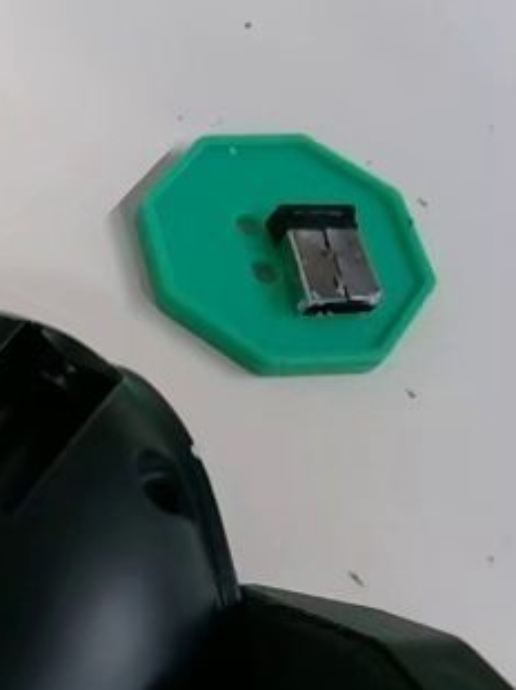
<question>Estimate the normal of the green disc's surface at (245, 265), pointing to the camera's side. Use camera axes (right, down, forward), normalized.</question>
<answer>x=0.42, y=-0.53, z=-0.73</answer>
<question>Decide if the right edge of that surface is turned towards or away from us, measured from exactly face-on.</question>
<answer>away from us</answer>
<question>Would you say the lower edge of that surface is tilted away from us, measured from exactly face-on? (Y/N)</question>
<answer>N</answer>
